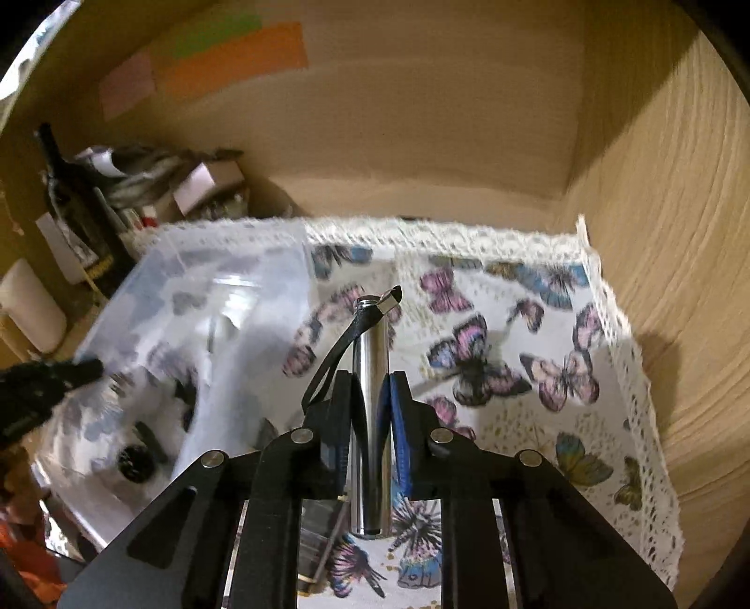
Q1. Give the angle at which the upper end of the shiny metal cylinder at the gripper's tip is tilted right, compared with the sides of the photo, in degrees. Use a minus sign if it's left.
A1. -1

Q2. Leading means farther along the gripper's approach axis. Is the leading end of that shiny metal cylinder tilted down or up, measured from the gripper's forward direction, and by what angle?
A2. up by 51 deg

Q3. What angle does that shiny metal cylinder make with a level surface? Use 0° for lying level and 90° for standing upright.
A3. 17 deg

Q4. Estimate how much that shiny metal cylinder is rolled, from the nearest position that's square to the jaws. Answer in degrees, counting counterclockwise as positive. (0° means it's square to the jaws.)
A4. 1

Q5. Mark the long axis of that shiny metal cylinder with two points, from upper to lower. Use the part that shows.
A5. [370, 316] and [373, 538]

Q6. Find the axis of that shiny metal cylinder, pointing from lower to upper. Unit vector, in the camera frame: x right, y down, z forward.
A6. (-0.02, -0.91, 0.42)

